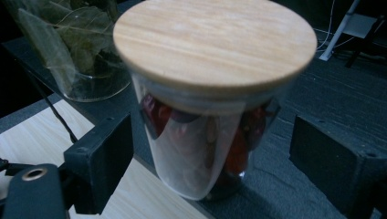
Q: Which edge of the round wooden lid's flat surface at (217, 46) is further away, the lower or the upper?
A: upper
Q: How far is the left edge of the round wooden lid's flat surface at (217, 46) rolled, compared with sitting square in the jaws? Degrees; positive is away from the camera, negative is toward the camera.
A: 0
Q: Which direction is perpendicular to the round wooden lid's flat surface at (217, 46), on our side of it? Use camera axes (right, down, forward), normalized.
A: x=0.00, y=-0.67, z=-0.74
